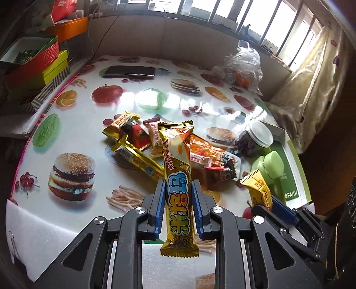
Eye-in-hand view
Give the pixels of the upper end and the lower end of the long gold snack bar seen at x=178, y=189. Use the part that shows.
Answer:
x=174, y=121 and x=181, y=257
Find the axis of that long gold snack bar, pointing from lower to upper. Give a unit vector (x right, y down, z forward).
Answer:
(-0.06, -0.94, 0.32)
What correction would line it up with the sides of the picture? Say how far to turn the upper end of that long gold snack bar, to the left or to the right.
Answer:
Turn it right by 3°.
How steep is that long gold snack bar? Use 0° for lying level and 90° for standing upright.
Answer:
16°.
